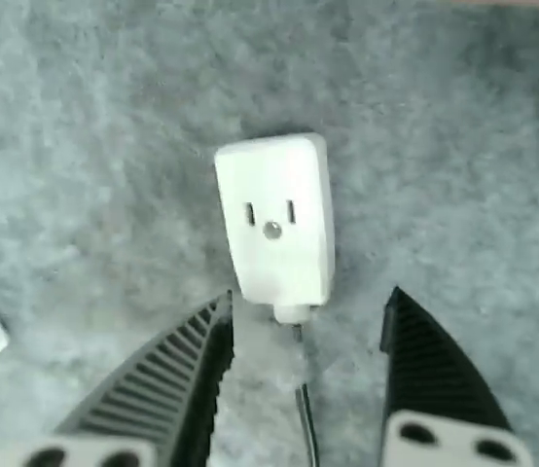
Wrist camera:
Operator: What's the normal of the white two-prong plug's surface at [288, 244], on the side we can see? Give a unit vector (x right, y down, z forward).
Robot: x=-0.30, y=0.31, z=-0.90
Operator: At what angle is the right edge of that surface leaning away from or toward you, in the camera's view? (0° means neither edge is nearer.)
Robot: toward by 16°
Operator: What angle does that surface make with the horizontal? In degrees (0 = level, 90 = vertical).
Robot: 5°
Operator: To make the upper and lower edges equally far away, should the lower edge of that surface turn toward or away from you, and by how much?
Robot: turn it toward me by 20°
